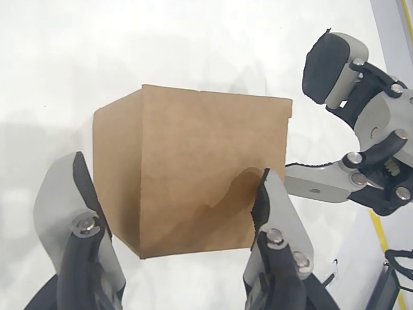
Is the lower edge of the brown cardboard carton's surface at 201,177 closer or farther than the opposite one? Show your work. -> Normal (right, down, forward): (0.42, 0.10, -0.90)
Result: Farther
